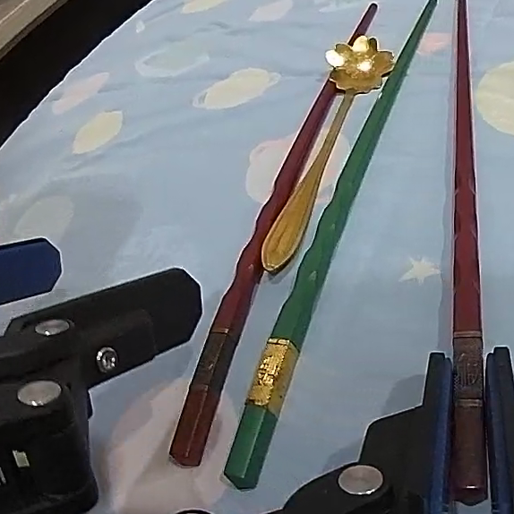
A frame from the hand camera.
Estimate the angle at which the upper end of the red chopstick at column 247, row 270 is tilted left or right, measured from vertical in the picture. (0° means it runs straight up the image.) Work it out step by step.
Ends: upper column 332, row 81; lower column 181, row 465
Result: 21 deg right
